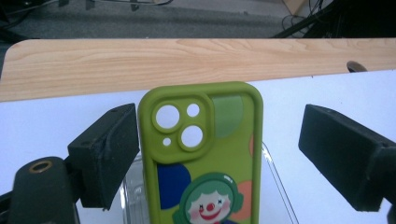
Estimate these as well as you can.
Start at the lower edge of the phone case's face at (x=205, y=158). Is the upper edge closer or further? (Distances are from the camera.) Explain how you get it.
Normal (right, down, forward): x=0.29, y=0.14, z=-0.95
Result: closer
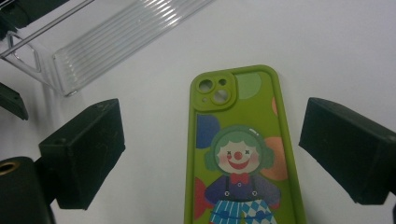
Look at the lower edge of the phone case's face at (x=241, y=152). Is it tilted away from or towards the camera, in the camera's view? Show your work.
Normal (right, down, forward): x=-0.25, y=-0.45, z=-0.86
Result: towards
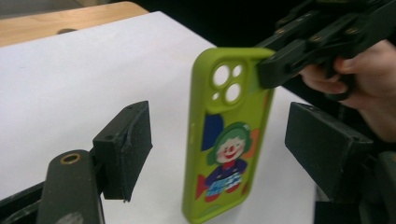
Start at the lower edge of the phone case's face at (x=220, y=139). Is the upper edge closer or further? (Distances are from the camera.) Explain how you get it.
Normal (right, down, forward): x=0.53, y=0.39, z=-0.76
Result: closer
